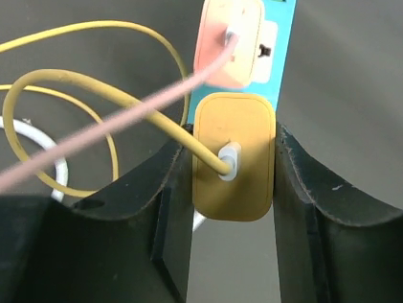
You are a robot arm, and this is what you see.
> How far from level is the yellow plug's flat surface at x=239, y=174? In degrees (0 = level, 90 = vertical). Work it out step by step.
Normal (right, down, forward): x=-0.11, y=0.14, z=-0.98
Up: x=0.30, y=-0.26, z=-0.92
Result: 34°
